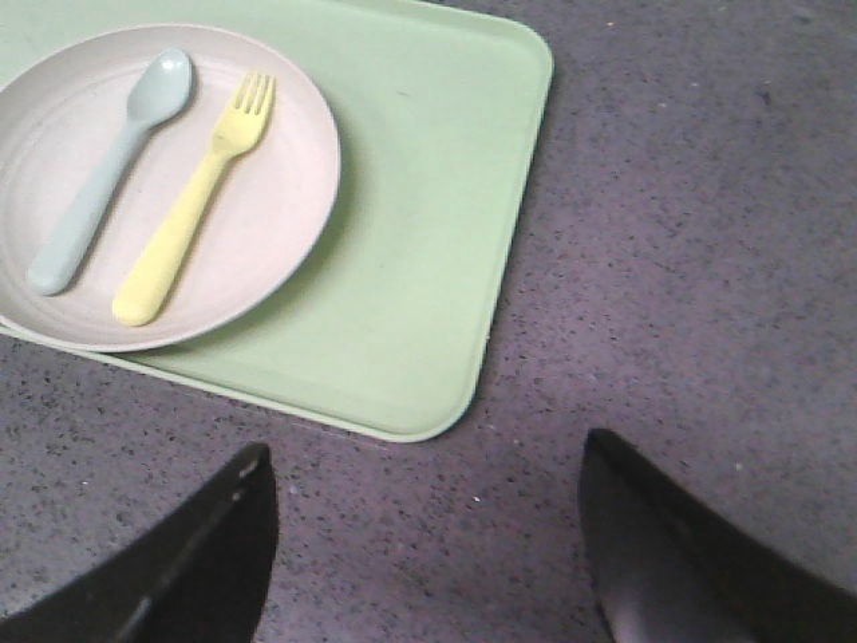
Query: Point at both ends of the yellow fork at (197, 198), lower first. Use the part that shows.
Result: (124, 323) and (268, 74)
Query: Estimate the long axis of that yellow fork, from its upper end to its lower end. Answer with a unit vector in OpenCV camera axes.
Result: [-0.31, 0.86, -0.40]
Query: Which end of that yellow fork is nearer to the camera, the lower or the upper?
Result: lower
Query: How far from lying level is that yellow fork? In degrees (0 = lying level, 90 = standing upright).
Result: 2°
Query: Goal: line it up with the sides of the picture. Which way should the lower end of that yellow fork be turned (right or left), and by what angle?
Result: turn it right by 30°
